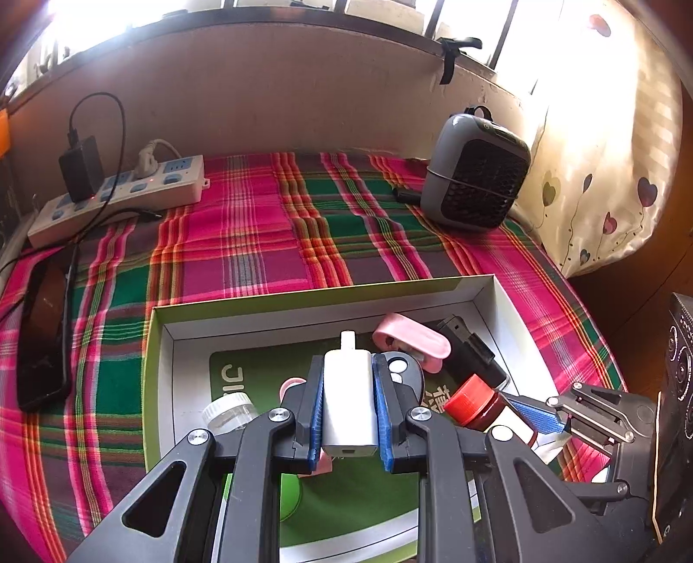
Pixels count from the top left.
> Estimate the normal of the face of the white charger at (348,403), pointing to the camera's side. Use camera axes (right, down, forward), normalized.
[-0.05, -0.68, -0.73]
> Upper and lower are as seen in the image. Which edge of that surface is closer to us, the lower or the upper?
the lower edge
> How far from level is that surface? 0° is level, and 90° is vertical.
14°
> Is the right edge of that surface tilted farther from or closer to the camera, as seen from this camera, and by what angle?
closer to the camera by 3°
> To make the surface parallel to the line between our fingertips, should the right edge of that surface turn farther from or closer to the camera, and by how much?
turn it farther from the camera by 4°
